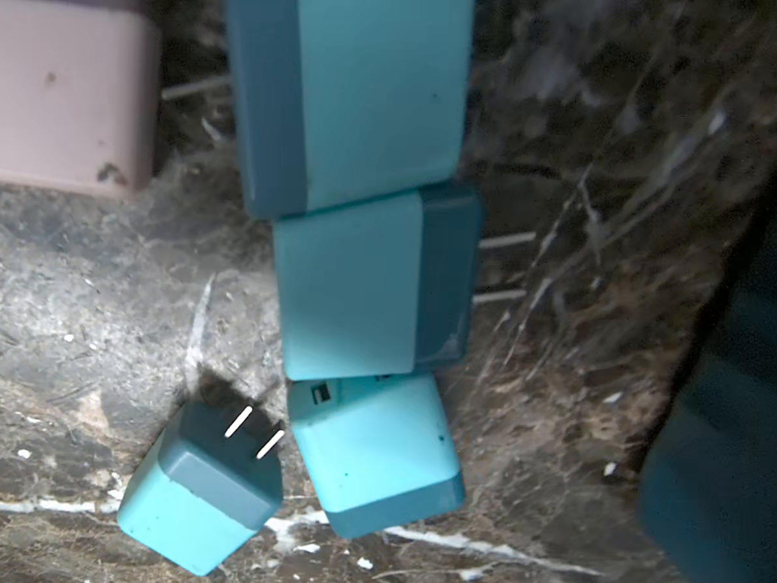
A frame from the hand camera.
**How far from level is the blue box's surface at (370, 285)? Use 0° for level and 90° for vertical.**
3 degrees

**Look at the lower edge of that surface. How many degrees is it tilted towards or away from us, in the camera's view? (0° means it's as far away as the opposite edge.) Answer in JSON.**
{"direction": "away", "degrees": 18}

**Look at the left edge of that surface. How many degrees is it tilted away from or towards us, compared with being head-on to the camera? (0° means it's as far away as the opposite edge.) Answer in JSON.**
{"direction": "towards", "degrees": 12}

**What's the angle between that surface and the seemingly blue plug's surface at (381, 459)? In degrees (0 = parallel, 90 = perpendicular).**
2 degrees

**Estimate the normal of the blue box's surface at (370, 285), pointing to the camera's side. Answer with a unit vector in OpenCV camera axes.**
(0.24, 0.31, -0.92)

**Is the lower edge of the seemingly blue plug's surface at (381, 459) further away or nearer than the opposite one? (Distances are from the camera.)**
further away

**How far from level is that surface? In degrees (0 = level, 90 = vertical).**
1 degree

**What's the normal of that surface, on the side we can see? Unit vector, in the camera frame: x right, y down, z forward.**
(0.26, 0.28, -0.92)

